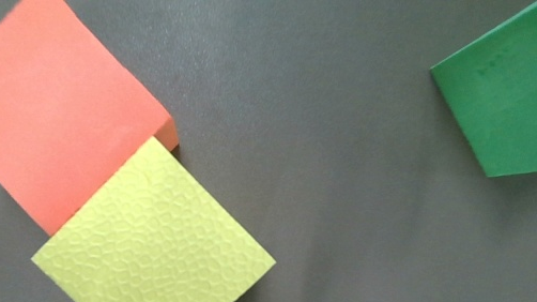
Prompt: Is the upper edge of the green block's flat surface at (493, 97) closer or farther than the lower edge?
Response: Closer

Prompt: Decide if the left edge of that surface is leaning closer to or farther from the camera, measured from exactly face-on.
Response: Farther from the camera

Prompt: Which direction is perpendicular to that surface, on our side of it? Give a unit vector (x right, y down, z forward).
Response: x=-0.82, y=0.48, z=-0.32

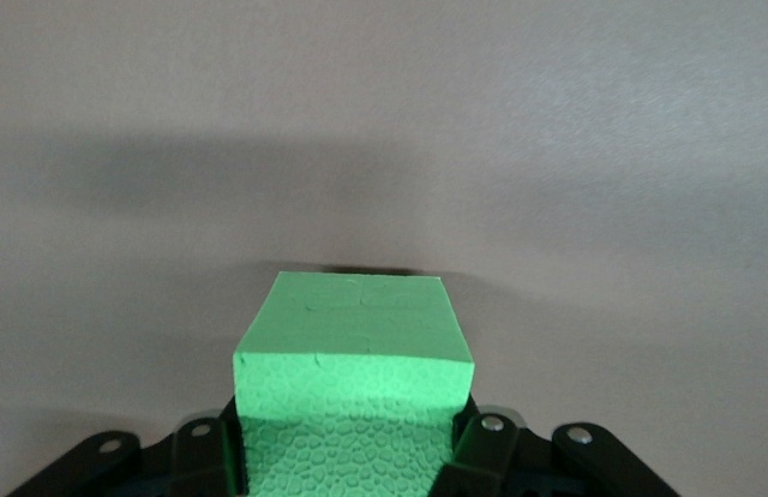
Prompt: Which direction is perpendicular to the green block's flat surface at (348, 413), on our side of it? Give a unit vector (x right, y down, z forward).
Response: x=0.04, y=0.22, z=-0.98

